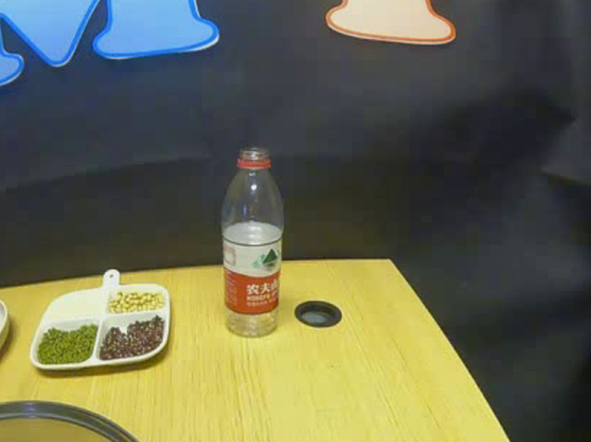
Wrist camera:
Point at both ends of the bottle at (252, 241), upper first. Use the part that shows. (253, 147) and (250, 336)
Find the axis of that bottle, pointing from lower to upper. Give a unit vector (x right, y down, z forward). (0.05, -0.98, -0.18)
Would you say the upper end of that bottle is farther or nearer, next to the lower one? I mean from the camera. Nearer.
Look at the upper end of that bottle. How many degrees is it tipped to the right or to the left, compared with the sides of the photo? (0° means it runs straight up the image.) 1° to the right.
